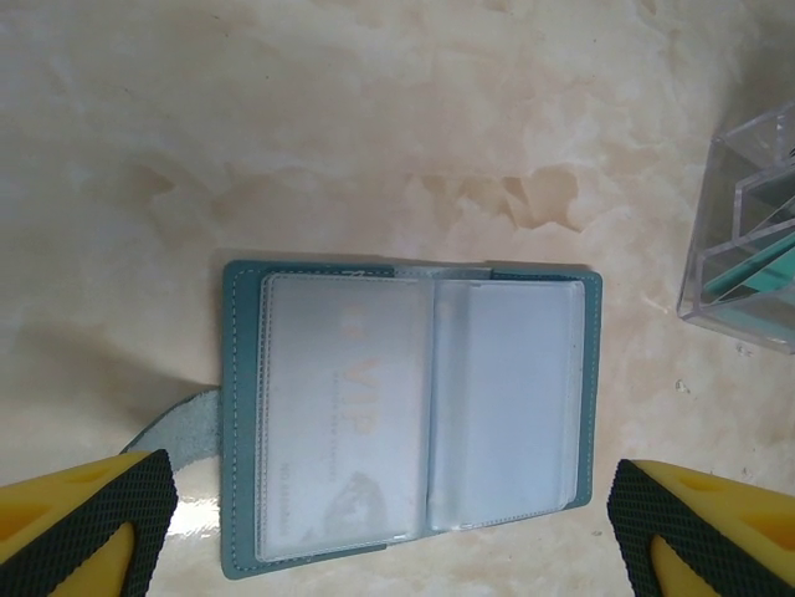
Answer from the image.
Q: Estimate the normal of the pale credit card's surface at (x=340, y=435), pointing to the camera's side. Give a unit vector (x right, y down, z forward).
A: [0.42, 0.06, -0.91]
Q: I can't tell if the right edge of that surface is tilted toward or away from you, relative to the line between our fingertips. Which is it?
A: Away.
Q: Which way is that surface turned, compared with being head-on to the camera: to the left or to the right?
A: Right.
